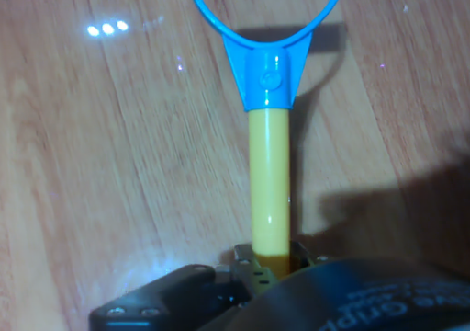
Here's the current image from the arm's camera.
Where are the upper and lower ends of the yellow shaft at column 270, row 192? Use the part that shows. column 269, row 109 and column 270, row 278
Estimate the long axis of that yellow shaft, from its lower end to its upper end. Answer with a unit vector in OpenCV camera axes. (0.00, -1.00, 0.02)
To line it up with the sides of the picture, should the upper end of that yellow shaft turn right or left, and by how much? 0 degrees
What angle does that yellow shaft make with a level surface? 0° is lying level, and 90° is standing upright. 12 degrees
